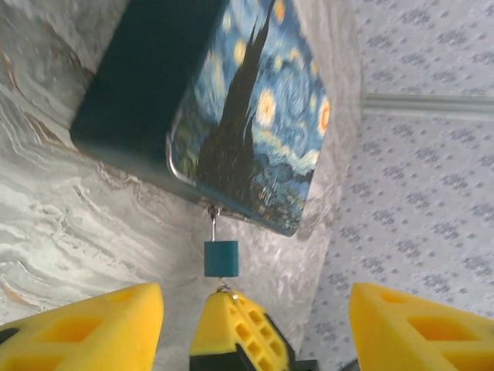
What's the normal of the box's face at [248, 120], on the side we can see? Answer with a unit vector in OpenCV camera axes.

x=0.84, y=0.18, z=-0.51

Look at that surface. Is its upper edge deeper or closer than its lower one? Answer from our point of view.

closer

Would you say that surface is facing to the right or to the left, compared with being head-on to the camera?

right

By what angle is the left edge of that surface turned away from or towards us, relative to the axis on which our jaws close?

59 degrees towards

